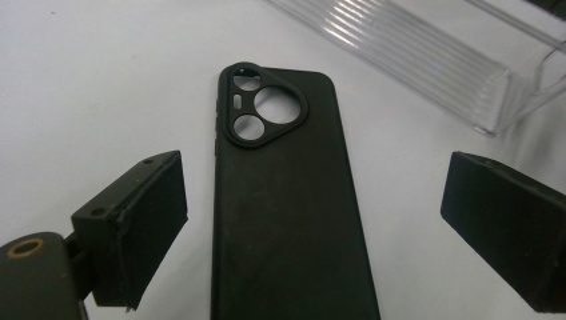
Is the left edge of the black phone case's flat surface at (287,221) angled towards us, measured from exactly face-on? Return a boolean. True
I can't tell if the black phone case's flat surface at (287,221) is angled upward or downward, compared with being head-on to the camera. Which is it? Upward.
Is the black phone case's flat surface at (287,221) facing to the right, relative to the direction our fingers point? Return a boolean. True
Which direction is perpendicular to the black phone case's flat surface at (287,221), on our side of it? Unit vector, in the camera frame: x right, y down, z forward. x=0.18, y=-0.45, z=-0.88
